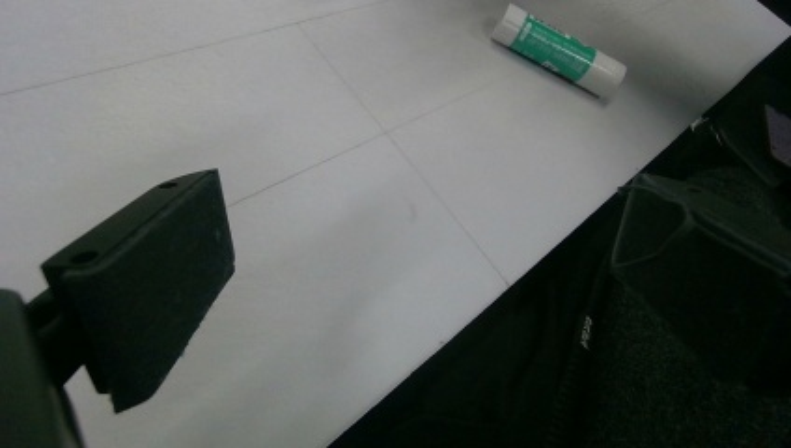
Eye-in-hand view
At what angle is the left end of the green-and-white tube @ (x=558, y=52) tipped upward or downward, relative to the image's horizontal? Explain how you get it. Ends: left (x=499, y=20); right (x=619, y=85)
Result: upward by 28 deg
